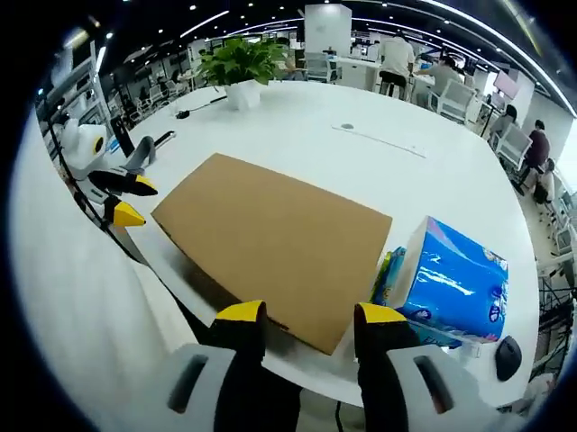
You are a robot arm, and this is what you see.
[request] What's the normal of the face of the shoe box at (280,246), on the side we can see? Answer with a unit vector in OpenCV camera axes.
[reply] x=-0.11, y=-0.57, z=-0.81
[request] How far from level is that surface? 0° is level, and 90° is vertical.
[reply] 3°.
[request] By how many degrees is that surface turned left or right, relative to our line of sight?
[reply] Left by 9°.
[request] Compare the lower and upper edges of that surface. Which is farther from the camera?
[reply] Upper.
